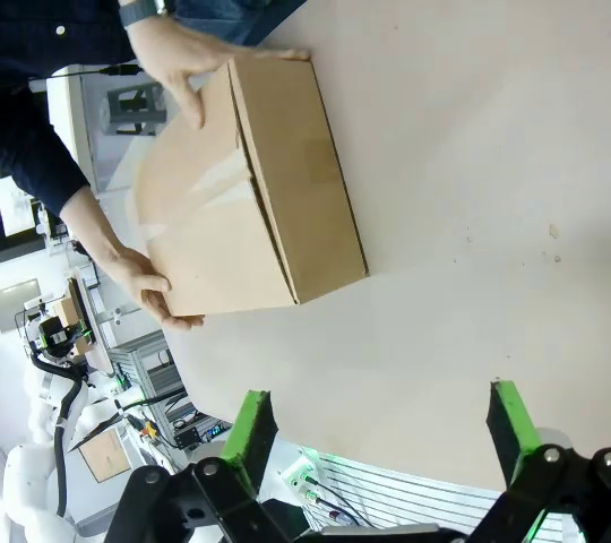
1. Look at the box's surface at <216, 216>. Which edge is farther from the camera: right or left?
left
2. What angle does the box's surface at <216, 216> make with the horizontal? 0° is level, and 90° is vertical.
1 degree
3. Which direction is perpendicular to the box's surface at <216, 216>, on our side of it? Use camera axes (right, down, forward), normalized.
(-0.73, 0.30, -0.62)
